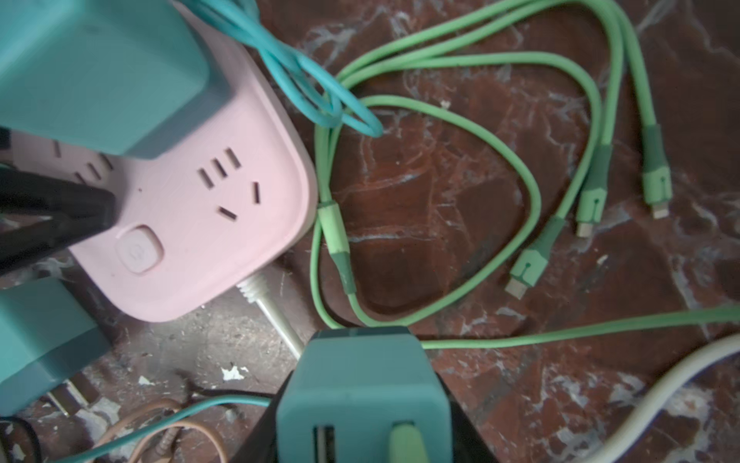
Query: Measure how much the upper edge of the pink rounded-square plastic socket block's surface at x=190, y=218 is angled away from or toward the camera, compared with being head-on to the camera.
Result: Toward the camera by 7°
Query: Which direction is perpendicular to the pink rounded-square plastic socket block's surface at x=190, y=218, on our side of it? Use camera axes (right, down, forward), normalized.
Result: x=0.02, y=0.14, z=-0.99
